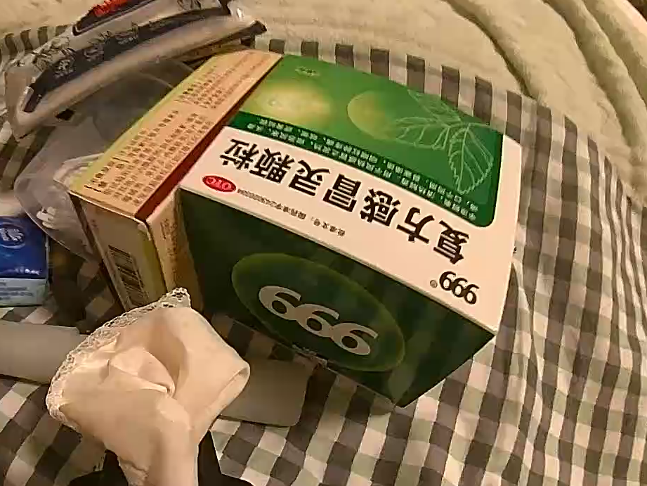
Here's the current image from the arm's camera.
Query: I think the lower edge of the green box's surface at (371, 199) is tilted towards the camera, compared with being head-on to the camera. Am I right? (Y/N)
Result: Y
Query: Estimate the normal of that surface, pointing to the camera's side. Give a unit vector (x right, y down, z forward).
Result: x=0.10, y=-0.54, z=-0.84
